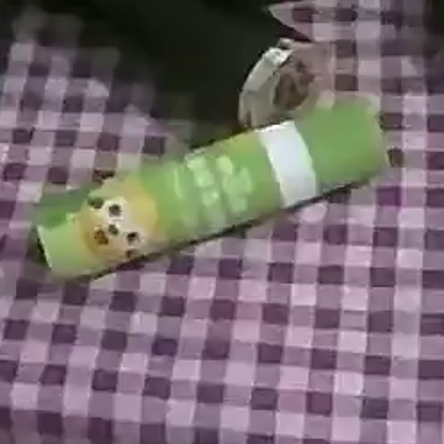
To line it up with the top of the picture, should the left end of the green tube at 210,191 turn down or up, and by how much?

Turn it 20 degrees up.

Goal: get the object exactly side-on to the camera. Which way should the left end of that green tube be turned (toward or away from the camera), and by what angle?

Turn it 2 degrees away from the camera.

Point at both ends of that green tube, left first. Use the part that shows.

40,250 and 380,129

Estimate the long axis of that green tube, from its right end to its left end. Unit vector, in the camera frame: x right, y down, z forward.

(-0.94, 0.34, -0.04)

